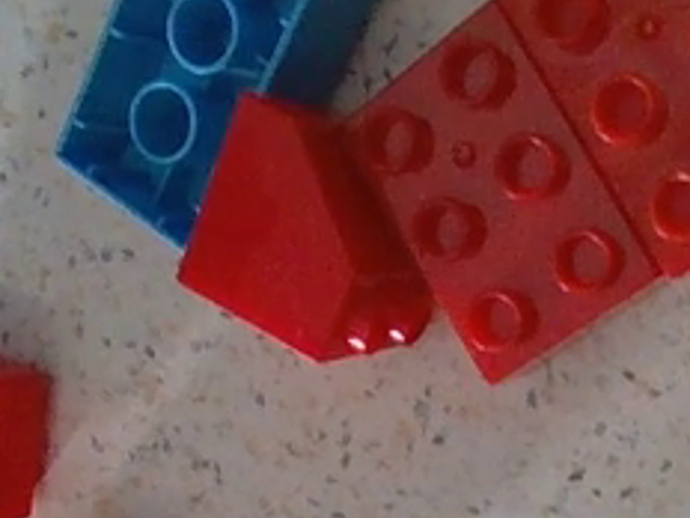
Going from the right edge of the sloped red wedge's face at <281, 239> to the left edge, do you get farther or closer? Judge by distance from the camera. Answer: Farther
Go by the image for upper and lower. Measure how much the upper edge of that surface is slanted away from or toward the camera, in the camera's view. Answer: Toward the camera by 1°
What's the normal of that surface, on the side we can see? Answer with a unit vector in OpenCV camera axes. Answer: x=-0.44, y=0.02, z=-0.90
